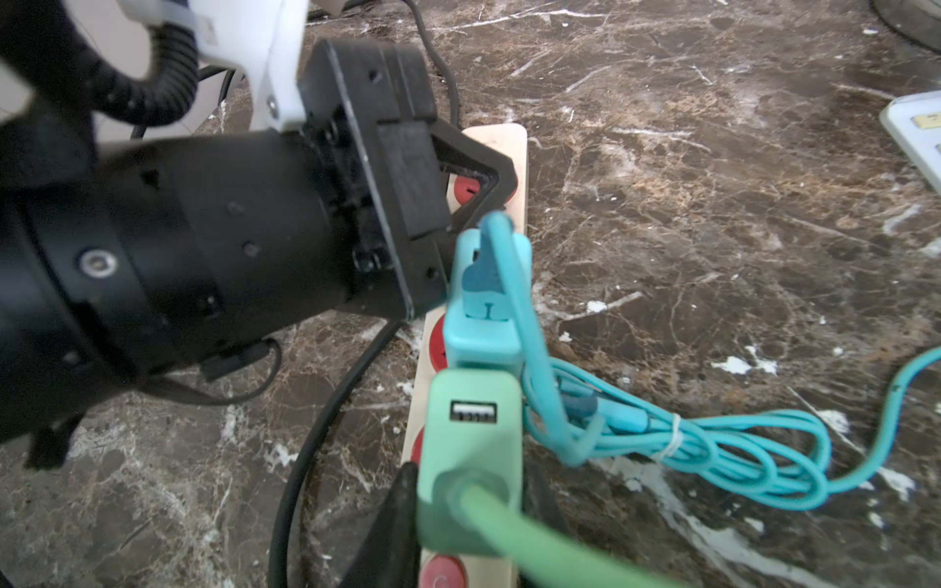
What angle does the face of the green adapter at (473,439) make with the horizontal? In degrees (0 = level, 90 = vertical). 12°.
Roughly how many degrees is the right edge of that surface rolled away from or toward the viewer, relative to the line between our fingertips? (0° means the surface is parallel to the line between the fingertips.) 1° toward.
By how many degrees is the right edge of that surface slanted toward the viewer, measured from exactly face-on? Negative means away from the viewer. 1
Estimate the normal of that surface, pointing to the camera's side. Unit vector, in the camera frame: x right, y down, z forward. (-0.02, -0.40, -0.92)
